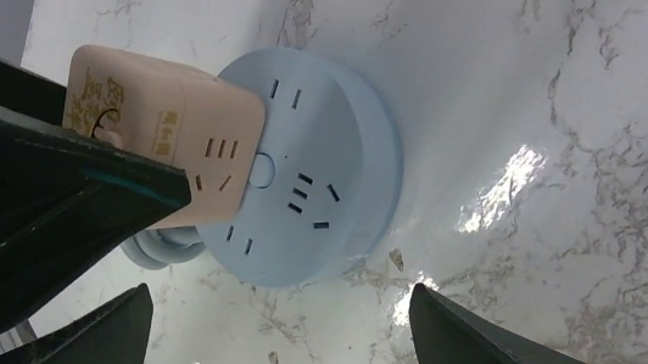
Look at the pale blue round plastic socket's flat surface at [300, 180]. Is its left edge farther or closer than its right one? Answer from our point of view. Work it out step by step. Normal (right, down, forward): [-0.56, -0.01, -0.83]
Result: farther
